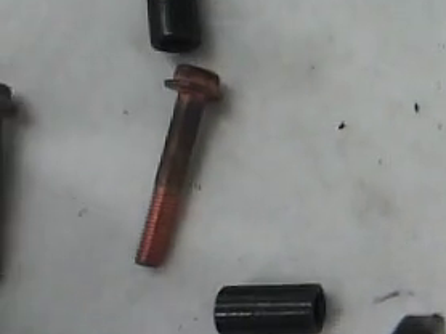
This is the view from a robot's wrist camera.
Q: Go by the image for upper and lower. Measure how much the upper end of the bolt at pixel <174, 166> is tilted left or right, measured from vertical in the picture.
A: Right by 14°
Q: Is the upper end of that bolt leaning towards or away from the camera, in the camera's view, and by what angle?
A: Away by 2°
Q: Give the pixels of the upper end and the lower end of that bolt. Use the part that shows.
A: <199, 68> and <149, 267>
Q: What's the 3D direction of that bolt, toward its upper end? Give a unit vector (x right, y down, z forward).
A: x=0.22, y=-0.97, z=0.05
